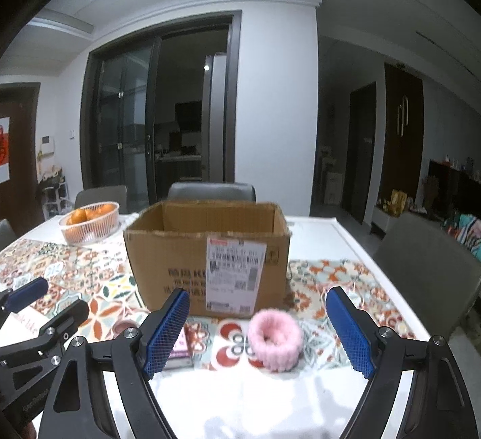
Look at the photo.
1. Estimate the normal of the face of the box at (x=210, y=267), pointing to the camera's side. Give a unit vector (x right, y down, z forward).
x=-0.05, y=0.36, z=-0.93
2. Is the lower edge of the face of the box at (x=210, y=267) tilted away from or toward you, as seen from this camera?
Away.
